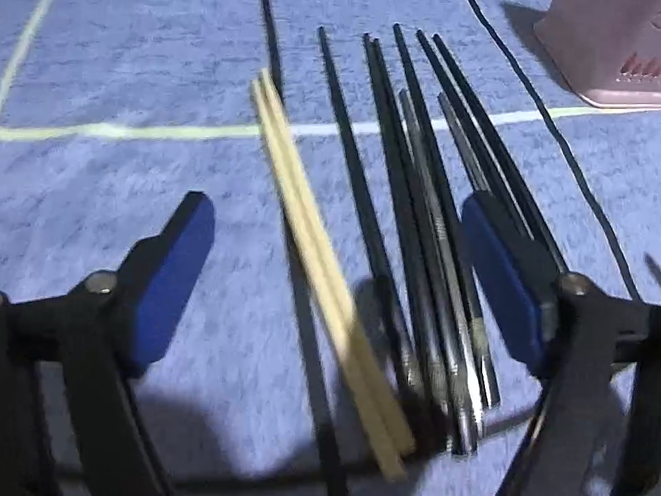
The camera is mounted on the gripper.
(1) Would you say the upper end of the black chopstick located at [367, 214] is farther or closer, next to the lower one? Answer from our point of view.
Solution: farther
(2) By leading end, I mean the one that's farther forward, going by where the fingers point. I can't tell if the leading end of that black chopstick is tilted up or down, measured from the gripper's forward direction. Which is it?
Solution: up
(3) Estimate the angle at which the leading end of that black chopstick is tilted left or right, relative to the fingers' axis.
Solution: left by 11°
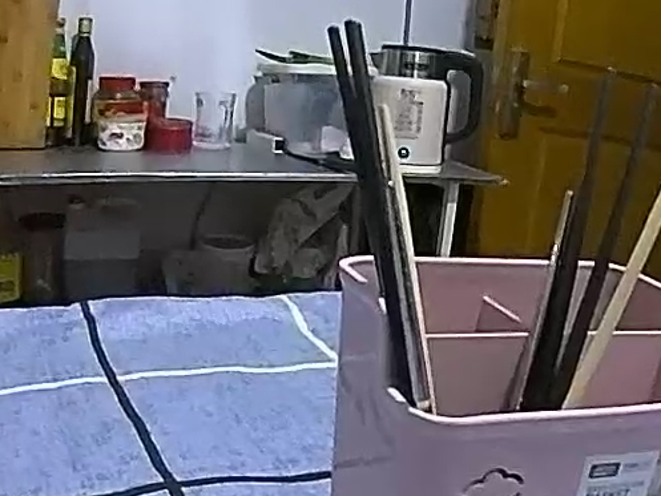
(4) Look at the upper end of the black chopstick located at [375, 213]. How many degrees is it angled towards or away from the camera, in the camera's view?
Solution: away from the camera by 2°
